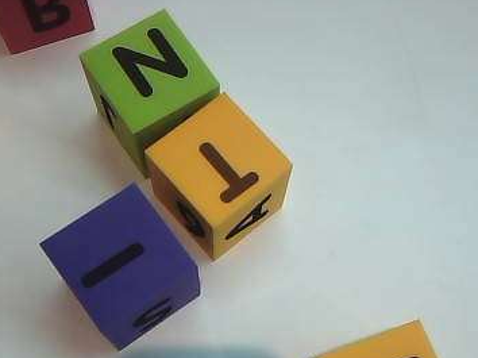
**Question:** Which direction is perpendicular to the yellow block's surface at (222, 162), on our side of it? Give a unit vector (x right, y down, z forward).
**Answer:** (0.04, -0.43, -0.90)

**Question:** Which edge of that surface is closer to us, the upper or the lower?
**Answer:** lower

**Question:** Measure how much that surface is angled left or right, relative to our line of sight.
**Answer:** 1° right

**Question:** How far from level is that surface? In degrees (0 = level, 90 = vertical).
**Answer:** 0°

